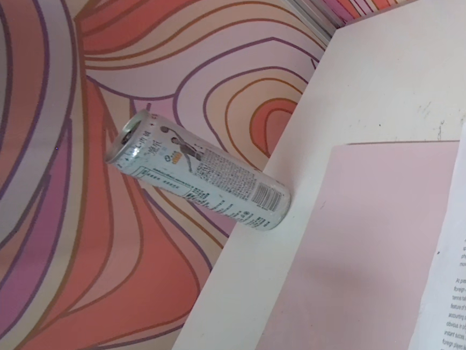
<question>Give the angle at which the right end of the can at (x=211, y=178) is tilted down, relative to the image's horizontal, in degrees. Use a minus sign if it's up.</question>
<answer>26</answer>
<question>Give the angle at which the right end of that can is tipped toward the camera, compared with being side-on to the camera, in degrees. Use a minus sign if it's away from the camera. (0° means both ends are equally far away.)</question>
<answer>-17</answer>
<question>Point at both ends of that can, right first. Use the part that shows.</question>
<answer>(x=285, y=214) and (x=118, y=133)</answer>
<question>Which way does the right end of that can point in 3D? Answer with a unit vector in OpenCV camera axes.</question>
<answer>x=0.82, y=0.47, z=0.31</answer>
